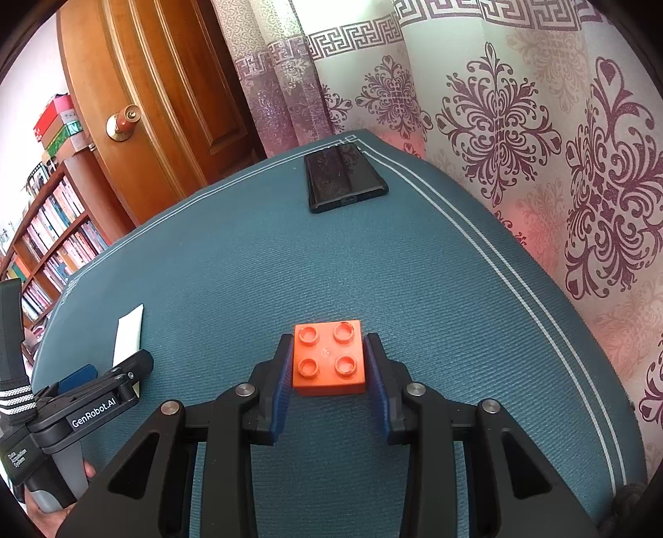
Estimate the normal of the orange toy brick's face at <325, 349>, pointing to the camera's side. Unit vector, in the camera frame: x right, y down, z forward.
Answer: [-0.12, -0.59, -0.80]
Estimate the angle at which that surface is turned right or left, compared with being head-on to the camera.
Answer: 9 deg left.
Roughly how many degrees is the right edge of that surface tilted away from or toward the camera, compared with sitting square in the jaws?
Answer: 8 deg toward.
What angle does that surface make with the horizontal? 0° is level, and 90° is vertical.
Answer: 11 deg.
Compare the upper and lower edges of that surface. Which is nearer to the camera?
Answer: Lower.
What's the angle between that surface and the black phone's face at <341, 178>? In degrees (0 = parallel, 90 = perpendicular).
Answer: 11 deg.
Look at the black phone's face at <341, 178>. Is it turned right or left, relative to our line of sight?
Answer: Left.
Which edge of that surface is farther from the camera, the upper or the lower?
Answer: Upper.
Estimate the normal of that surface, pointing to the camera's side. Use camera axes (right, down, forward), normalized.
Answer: [-0.25, -0.68, -0.69]
